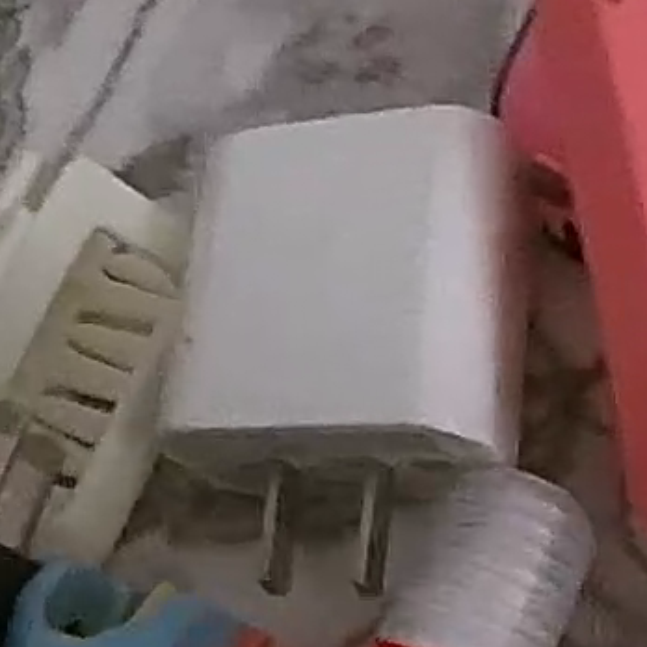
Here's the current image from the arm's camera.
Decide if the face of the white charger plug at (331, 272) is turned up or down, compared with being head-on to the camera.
up
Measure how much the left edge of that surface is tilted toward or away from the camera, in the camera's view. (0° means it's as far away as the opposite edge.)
23° away
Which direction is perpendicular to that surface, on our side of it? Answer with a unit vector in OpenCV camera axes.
x=-0.36, y=-0.41, z=-0.84
